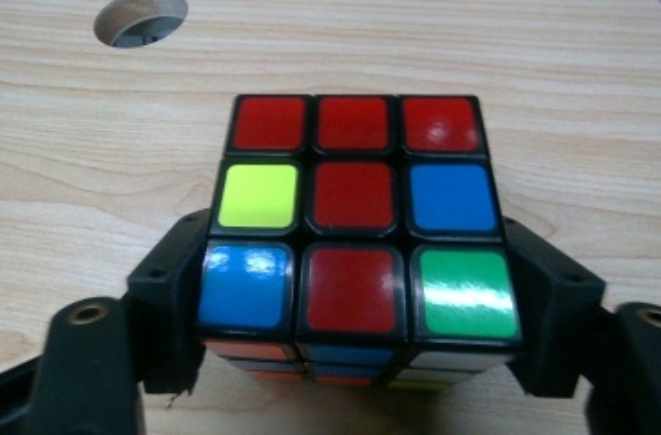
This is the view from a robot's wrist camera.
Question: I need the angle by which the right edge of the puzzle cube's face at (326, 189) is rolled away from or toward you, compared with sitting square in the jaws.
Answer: 5° toward

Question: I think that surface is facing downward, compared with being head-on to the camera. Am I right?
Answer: no

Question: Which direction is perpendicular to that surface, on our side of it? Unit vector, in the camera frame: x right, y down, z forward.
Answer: (-0.01, -0.47, -0.88)

